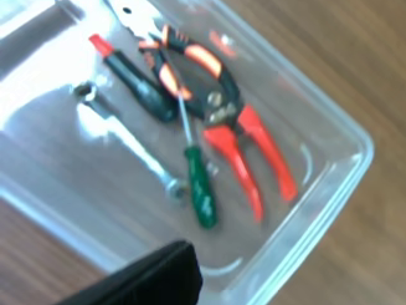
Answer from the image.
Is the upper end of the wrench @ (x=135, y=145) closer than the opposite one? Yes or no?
no
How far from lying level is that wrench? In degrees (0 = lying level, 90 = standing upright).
0 degrees
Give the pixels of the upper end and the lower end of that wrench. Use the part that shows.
(x=78, y=84) and (x=186, y=200)
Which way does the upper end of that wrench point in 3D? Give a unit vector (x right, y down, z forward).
(-0.64, -0.76, 0.13)
